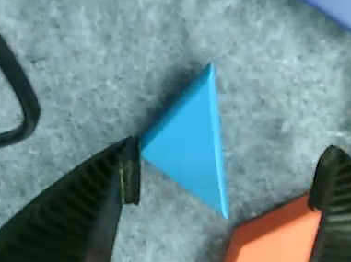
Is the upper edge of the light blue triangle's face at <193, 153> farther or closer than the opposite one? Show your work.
Normal (right, down, forward): (-0.05, 0.48, -0.88)
Result: Closer

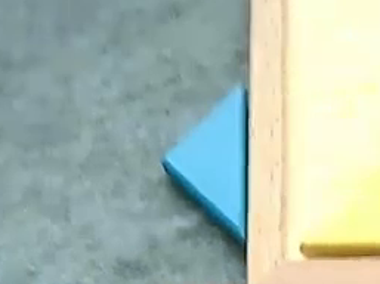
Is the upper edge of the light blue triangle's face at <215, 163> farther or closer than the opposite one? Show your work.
Normal (right, down, forward): (-0.17, -0.45, -0.88)
Result: Farther

